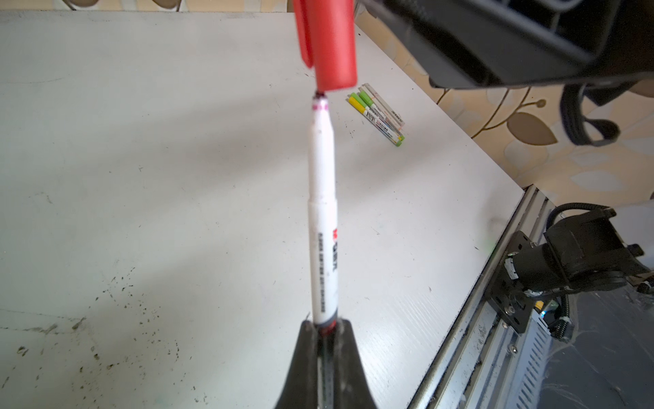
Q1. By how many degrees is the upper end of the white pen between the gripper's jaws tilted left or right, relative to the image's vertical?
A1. left by 1°

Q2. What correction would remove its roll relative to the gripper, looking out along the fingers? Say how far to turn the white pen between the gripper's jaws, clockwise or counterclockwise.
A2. 0°

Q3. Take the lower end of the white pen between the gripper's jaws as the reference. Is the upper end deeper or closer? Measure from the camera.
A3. closer

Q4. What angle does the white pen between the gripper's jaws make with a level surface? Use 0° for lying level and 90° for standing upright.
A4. 44°

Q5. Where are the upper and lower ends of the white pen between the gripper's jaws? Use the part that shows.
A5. <322, 91> and <324, 335>

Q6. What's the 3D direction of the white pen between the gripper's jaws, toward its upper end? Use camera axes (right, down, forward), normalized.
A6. x=-0.01, y=-0.96, z=-0.26

